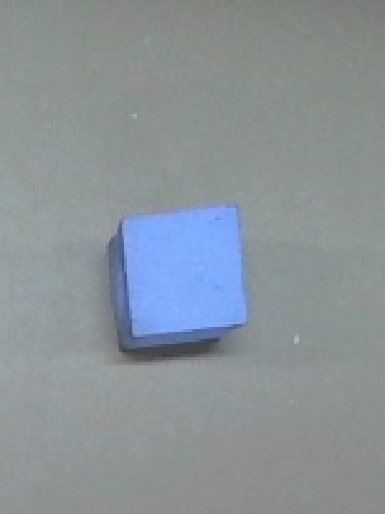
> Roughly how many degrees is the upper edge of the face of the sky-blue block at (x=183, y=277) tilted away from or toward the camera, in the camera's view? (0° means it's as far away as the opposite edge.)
7 deg away.
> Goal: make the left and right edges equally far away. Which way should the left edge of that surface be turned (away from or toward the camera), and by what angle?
Turn it 8 deg away from the camera.
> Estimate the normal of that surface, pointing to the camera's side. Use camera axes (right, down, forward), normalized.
x=0.14, y=-0.13, z=-0.98
